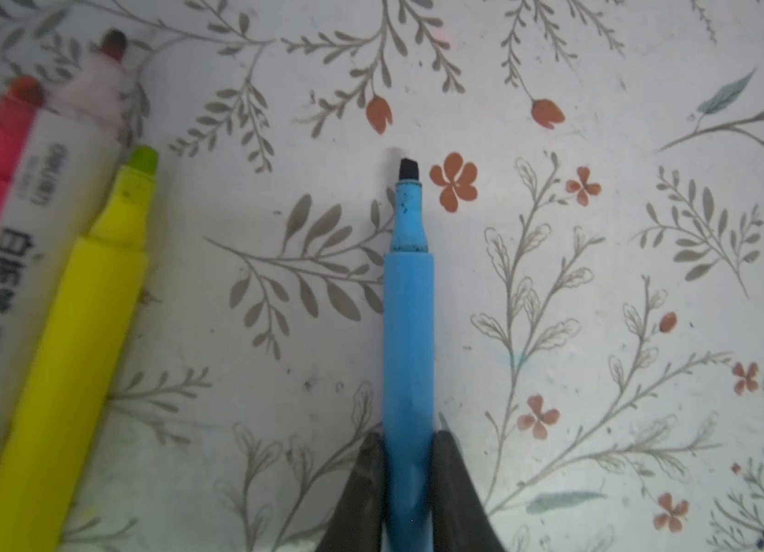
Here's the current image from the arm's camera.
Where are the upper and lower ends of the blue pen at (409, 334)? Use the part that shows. (409, 158) and (408, 551)
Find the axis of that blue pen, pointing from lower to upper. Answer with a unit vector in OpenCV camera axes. [0.00, -1.00, 0.03]
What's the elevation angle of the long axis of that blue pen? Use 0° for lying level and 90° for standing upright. 3°
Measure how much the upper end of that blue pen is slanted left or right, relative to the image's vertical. 0°
